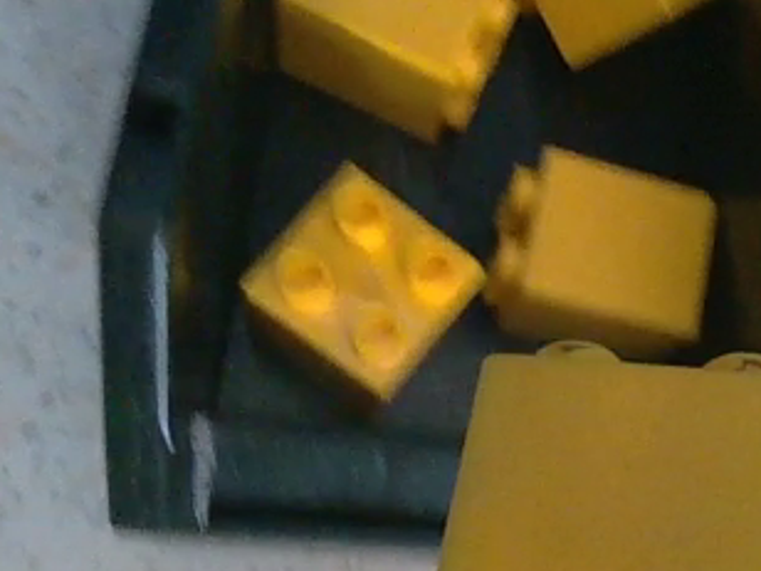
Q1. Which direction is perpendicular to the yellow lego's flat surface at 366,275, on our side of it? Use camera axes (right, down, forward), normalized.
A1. x=0.08, y=-0.15, z=-0.99

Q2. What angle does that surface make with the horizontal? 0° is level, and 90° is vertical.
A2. 8 degrees

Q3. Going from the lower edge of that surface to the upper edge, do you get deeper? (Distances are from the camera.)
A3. yes

